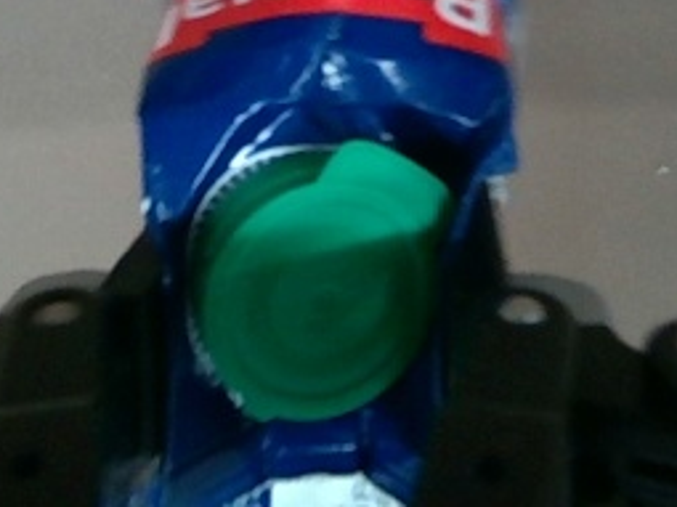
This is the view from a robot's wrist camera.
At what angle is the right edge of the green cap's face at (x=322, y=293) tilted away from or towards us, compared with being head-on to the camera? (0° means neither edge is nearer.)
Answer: 0 degrees
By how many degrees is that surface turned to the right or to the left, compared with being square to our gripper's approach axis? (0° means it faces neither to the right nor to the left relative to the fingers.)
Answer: to the right by 4 degrees
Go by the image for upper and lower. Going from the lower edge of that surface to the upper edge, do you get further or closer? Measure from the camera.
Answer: closer
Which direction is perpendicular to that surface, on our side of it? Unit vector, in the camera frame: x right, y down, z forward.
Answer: [0.01, 0.29, -0.96]
